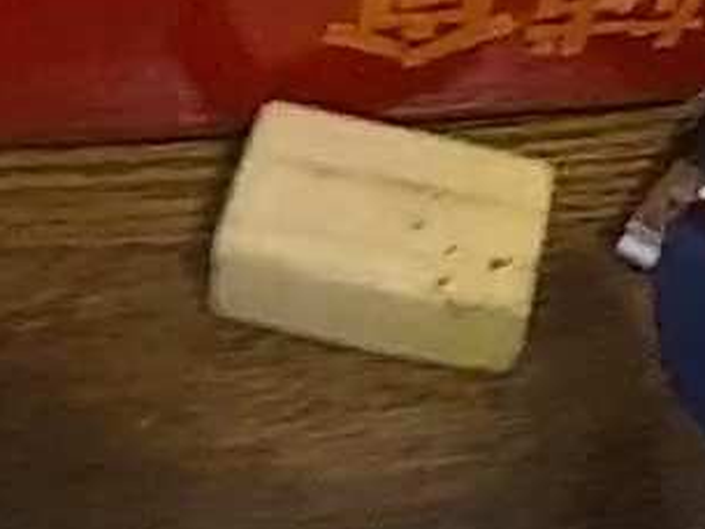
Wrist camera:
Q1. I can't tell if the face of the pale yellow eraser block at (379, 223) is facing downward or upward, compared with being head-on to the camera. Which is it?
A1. Up.

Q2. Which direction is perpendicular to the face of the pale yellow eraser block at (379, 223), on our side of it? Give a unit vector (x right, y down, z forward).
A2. [0.12, -0.55, -0.83]

